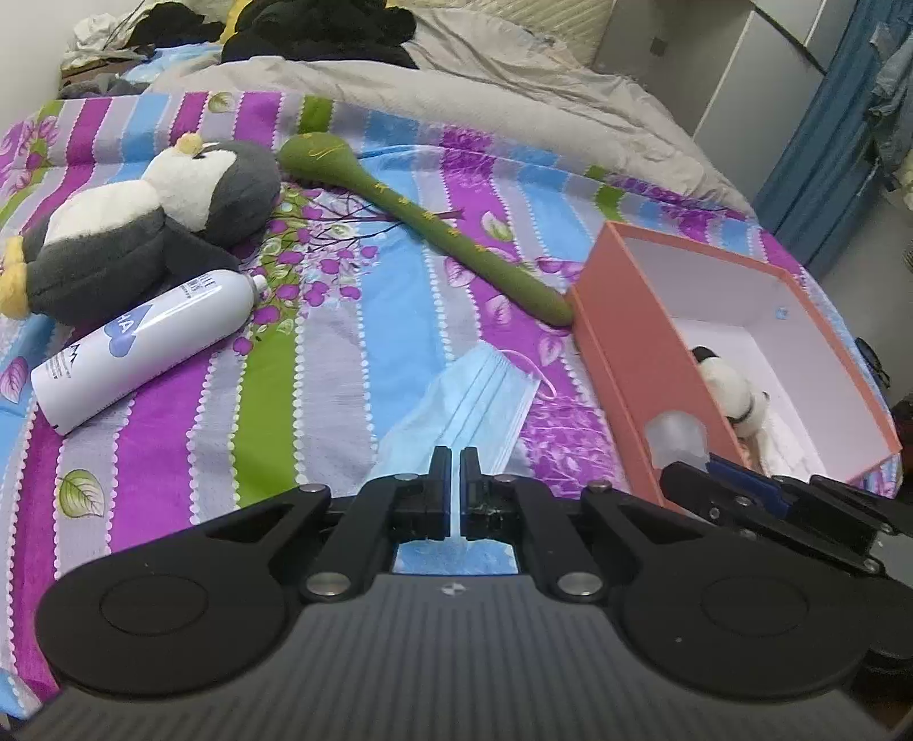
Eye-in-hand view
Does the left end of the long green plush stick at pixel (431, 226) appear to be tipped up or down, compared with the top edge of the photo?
Up

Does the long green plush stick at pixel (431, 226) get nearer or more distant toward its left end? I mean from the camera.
More distant

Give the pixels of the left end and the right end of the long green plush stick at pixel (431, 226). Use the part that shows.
(288, 137) and (570, 325)

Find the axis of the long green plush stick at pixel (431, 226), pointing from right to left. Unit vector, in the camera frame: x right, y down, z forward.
x=-0.77, y=-0.61, z=0.19

